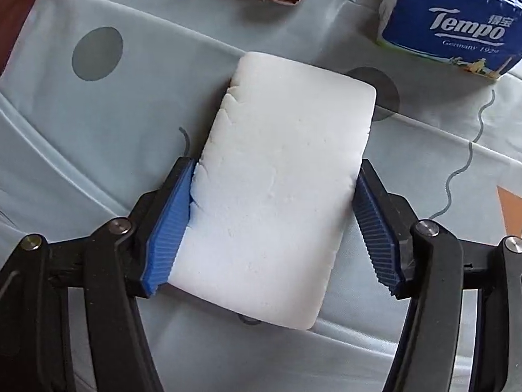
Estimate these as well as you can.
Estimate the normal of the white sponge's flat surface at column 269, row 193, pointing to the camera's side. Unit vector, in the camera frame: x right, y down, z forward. [-0.06, -0.09, -0.99]
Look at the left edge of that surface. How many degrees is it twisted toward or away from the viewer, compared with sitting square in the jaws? away by 2°
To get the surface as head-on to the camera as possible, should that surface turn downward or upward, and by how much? turn it down by 5°
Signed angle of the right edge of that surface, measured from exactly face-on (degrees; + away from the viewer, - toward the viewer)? -2
